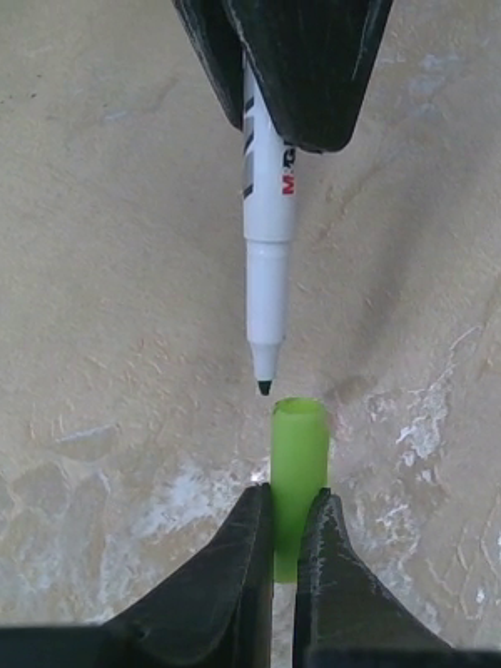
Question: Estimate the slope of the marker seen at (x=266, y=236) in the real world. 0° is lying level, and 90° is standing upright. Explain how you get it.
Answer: Ends: upper (x=263, y=58); lower (x=269, y=394)
Axis, lower to upper (right, down, forward): x=-0.02, y=-0.94, z=-0.33
Up: x=-0.18, y=-0.35, z=-0.92
Result: 39 degrees

